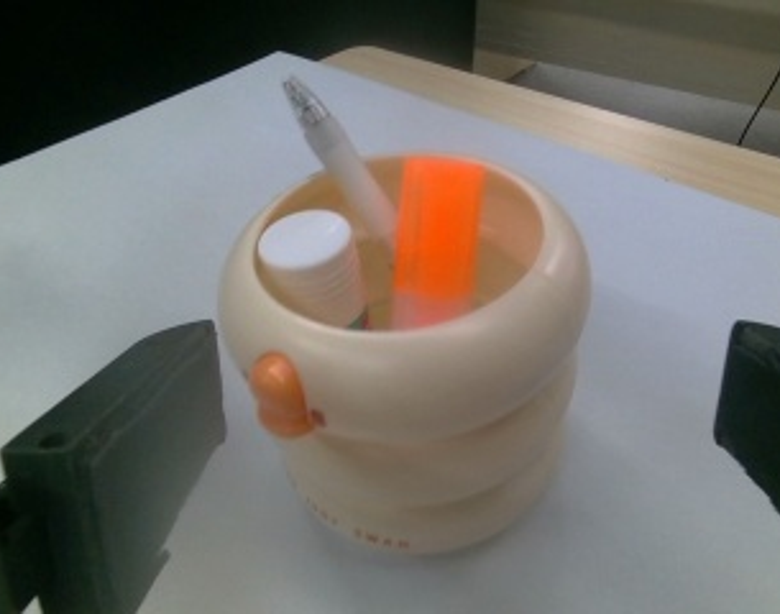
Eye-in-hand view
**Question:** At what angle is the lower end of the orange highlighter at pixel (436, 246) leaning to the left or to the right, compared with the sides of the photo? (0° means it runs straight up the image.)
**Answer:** 4° to the left

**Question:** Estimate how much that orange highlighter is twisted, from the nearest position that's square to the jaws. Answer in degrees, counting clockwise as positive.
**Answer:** 3

